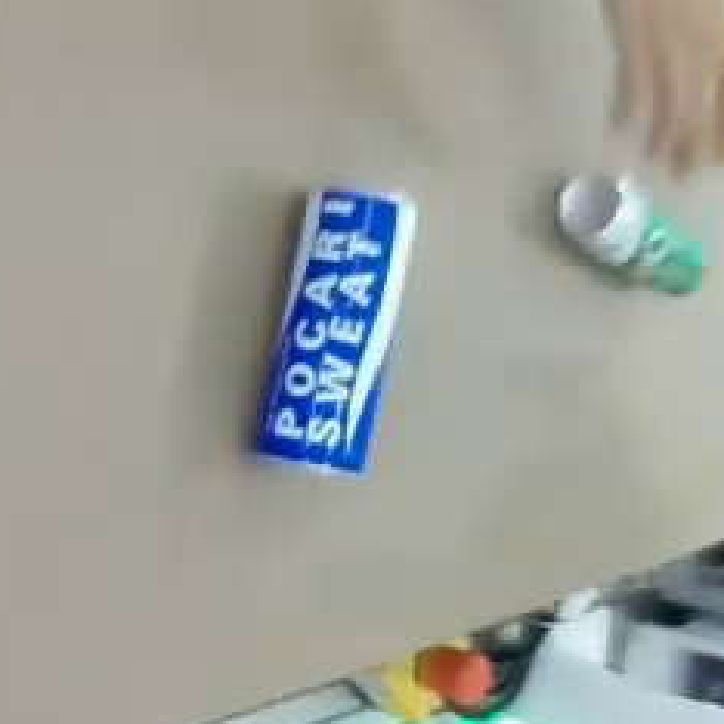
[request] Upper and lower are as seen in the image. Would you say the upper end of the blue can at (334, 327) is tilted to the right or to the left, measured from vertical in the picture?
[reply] to the right
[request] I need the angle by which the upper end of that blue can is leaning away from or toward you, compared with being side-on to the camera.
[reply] away from me by 6°
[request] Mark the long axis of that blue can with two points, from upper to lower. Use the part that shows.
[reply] (368, 185) and (300, 468)
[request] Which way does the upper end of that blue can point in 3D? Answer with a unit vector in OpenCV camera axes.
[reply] (0.24, -0.97, 0.08)
